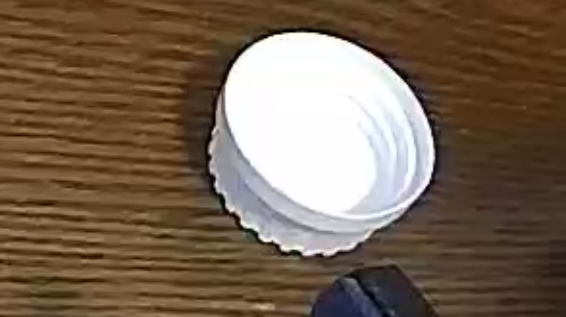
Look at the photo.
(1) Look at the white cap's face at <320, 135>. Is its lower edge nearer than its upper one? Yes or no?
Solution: yes
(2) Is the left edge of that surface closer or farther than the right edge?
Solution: closer
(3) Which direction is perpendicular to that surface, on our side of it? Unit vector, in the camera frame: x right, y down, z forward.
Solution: (0.38, -0.54, -0.75)
